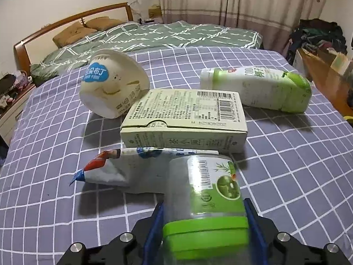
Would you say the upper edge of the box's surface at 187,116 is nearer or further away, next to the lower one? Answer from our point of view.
further away
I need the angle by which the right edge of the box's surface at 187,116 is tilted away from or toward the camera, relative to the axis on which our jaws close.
2 deg away
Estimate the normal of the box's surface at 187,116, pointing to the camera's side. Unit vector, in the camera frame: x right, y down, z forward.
[-0.06, -0.72, -0.69]
